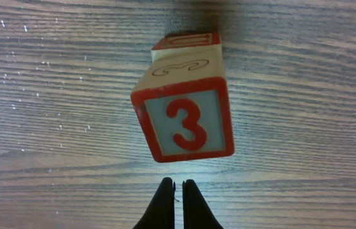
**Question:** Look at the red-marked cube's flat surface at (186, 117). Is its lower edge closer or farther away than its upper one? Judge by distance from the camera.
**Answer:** Farther away

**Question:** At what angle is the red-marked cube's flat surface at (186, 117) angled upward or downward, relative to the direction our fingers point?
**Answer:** Downward by 4°

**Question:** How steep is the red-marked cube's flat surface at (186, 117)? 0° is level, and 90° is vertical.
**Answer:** 3°

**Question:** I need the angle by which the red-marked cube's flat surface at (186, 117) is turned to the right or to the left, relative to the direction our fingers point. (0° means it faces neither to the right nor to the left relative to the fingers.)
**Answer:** To the left by 3°

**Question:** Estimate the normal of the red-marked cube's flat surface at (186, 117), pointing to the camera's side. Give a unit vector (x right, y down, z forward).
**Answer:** x=-0.08, y=0.48, z=-0.87

